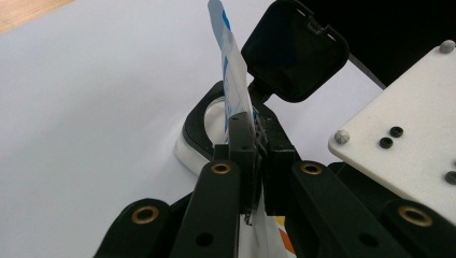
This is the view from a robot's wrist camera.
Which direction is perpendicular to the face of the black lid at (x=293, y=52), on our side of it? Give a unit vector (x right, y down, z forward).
(-0.43, 0.57, -0.70)

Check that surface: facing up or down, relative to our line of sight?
Down.

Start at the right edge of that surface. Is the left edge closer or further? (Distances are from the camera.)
Further.

